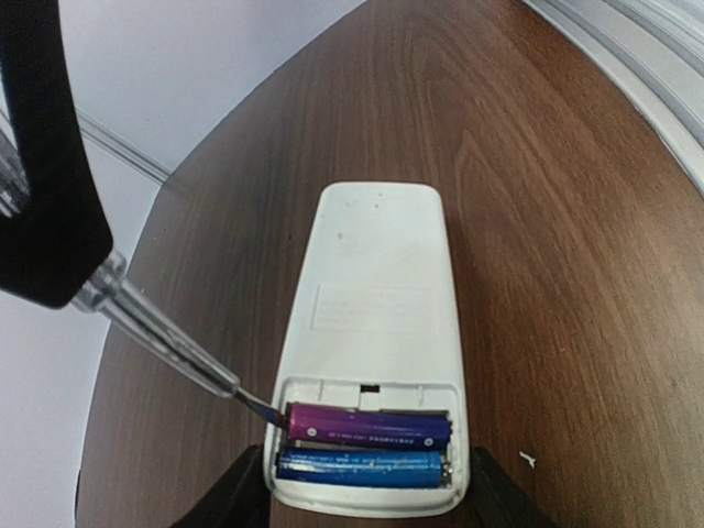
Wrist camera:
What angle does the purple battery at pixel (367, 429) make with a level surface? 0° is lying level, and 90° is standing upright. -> 37°.
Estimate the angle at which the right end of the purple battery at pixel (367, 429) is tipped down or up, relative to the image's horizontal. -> Down by 5°.
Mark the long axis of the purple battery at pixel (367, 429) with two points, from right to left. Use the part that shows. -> (449, 434) and (286, 420)
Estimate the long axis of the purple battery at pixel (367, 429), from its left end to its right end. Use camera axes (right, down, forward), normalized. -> [0.99, 0.07, -0.09]
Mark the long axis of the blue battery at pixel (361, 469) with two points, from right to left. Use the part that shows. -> (445, 470) and (278, 461)
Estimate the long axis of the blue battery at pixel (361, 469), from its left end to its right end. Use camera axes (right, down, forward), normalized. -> [1.00, 0.04, -0.07]
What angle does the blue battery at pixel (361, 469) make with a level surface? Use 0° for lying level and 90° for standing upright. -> 37°.
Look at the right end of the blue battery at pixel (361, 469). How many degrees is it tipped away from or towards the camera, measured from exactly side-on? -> Towards by 1°.
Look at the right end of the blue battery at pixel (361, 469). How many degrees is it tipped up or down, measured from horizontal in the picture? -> Down by 3°.
